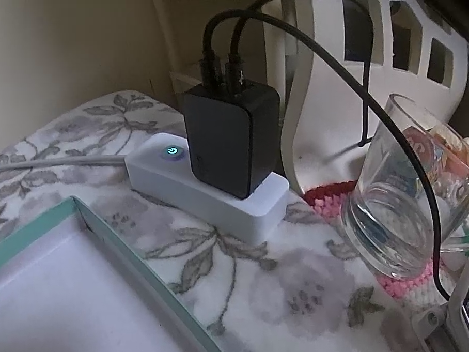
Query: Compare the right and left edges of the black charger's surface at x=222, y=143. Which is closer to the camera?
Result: right
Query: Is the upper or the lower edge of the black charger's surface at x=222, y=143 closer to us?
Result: upper
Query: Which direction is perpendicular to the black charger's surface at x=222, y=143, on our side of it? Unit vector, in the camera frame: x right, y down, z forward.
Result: x=-0.50, y=0.54, z=-0.68
